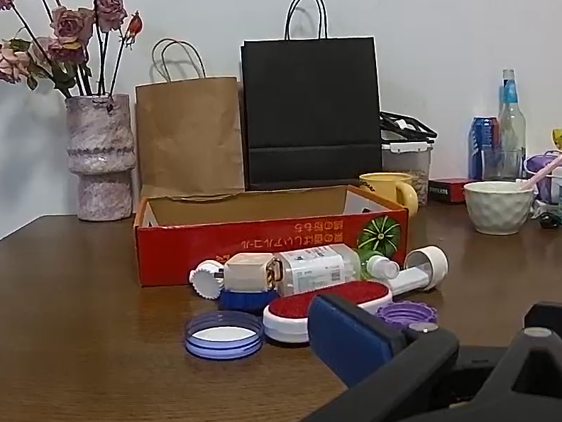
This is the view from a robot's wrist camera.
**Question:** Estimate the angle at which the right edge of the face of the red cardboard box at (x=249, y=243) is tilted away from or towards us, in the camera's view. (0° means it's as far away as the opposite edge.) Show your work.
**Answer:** Normal (right, down, forward): [0.18, 0.22, -0.96]
Result: Away by 7 deg.

